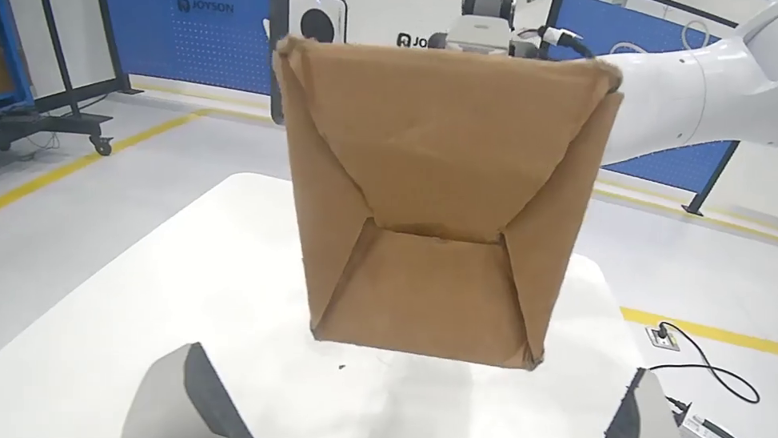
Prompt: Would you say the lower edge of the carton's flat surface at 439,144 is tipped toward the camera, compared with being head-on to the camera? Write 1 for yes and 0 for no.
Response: 0

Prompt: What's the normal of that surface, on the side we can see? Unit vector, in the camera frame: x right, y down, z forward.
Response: [-0.20, 0.43, -0.88]

